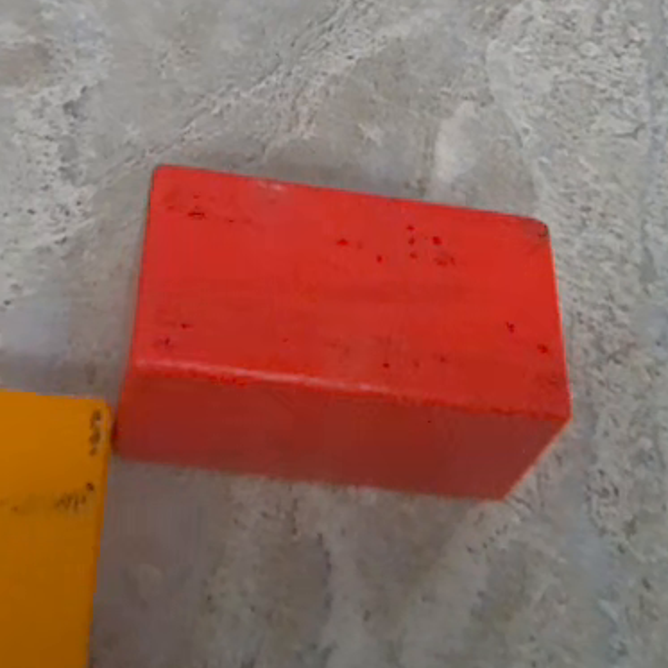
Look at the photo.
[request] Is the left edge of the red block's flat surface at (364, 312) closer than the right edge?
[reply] yes
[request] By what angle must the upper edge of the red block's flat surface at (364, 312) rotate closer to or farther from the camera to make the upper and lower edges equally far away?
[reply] turn it 27 degrees closer to the camera
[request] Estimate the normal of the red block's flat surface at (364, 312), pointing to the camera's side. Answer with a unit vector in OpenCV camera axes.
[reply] (0.23, -0.43, -0.87)
